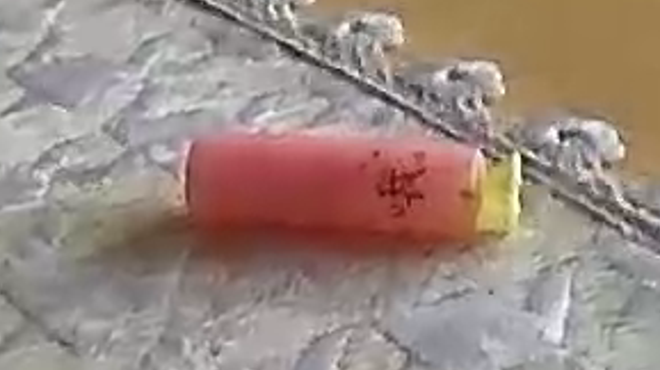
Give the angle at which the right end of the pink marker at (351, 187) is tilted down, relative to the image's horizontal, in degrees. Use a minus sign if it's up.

4

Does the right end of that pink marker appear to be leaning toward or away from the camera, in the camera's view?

Toward.

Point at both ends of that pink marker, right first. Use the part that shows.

(520, 200) and (183, 177)

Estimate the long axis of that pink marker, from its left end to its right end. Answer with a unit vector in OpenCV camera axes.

x=0.98, y=0.07, z=-0.16

